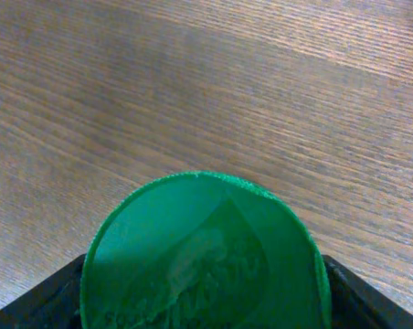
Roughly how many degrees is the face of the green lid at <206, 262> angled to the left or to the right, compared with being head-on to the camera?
2° left
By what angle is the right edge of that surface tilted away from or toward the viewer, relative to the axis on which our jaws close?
3° toward
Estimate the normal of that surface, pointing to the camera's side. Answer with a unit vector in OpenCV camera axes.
[-0.03, -0.25, -0.97]
